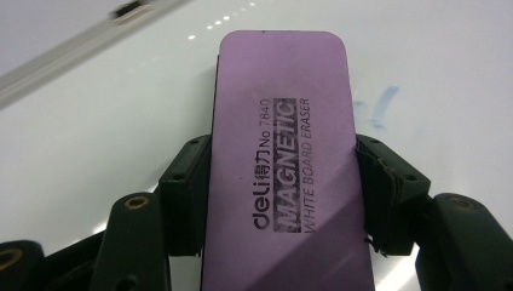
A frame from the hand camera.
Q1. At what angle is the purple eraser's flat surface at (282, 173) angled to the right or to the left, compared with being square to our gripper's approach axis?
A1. Right by 1 deg

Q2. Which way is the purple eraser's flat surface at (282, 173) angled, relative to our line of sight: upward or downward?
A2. Up

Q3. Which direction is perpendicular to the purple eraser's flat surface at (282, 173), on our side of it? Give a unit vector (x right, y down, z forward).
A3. (0.02, -0.31, -0.95)

